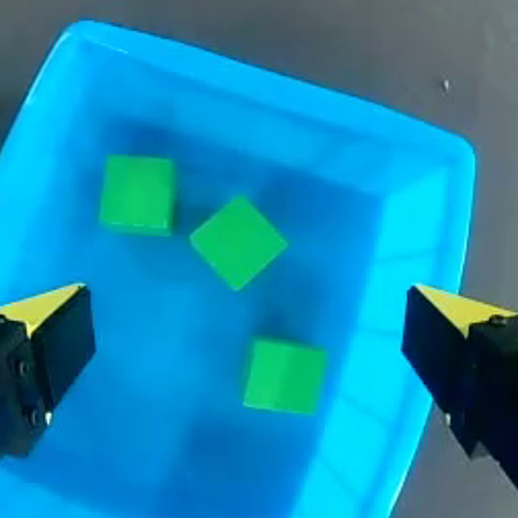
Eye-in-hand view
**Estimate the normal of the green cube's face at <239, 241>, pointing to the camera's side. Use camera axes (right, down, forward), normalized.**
(0.13, -0.08, -0.99)

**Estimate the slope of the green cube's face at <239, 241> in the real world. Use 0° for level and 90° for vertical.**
2°

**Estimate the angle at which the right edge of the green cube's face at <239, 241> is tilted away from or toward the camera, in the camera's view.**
5° away from the camera

